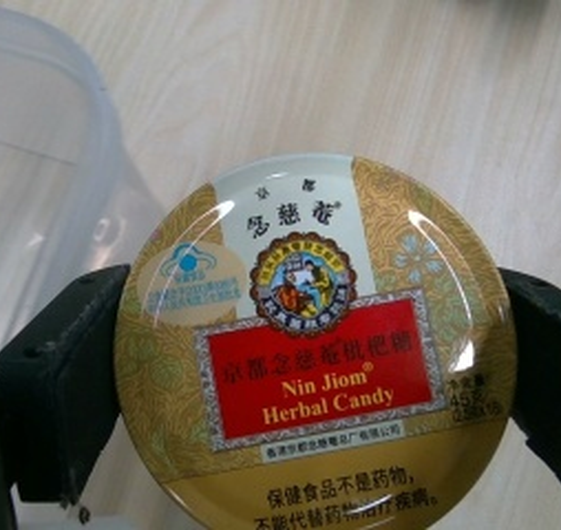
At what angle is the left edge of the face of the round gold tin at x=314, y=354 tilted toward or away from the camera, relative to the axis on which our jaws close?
0 degrees
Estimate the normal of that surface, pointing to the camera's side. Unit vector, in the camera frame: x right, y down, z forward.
(0.04, -0.08, -1.00)
